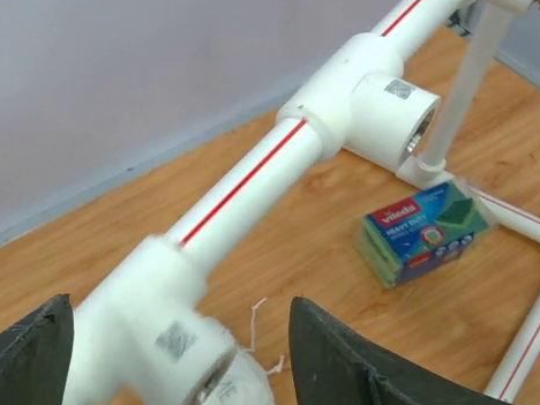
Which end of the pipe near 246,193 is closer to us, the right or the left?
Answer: Left
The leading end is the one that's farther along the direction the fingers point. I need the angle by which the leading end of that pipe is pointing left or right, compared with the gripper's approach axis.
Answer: Right by 44°
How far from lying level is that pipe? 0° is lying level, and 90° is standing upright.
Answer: 1°
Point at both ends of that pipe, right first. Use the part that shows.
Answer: 312,128 and 184,254
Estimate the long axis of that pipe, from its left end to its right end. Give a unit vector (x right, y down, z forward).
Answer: [0.62, -0.64, 0.46]
